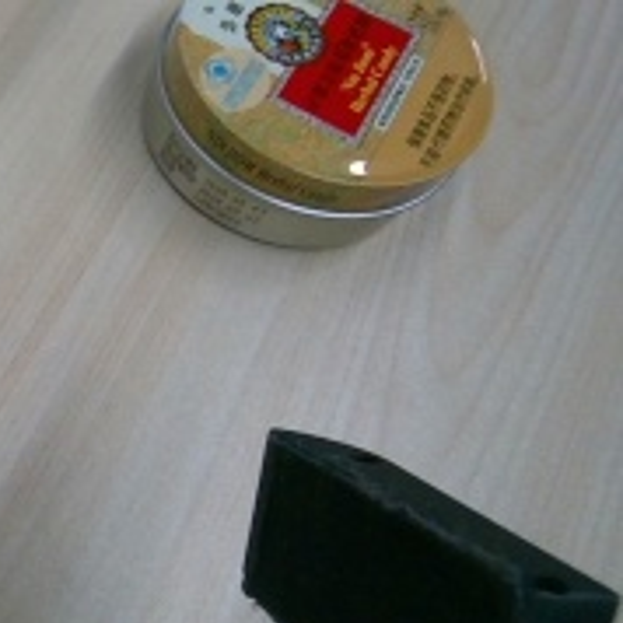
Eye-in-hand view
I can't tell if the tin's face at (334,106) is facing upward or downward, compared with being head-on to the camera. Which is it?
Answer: Upward.
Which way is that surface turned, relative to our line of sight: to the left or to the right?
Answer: To the right.
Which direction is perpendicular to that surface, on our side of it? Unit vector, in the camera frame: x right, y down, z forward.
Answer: (0.49, -0.45, -0.74)
